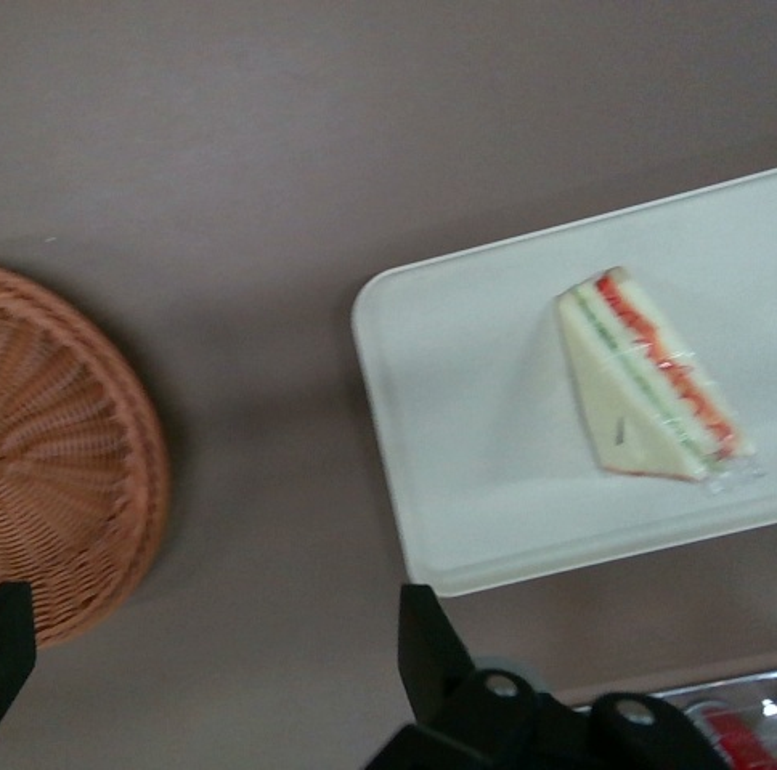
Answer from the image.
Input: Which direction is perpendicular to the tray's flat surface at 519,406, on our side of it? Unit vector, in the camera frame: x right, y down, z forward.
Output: [0.18, 0.28, -0.94]
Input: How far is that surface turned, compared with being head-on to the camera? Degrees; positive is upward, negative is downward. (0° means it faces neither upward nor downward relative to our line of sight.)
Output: -20
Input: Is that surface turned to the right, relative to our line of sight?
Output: yes
